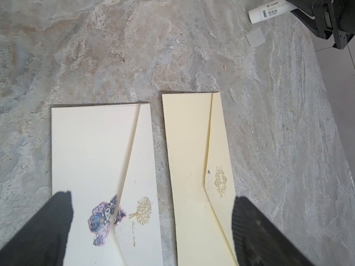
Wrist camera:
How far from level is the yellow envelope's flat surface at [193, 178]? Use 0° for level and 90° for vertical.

0 degrees

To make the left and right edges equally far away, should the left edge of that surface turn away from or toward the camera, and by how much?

turn it away from the camera by 42 degrees

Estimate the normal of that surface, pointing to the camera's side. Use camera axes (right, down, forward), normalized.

[0.63, -0.02, -0.78]

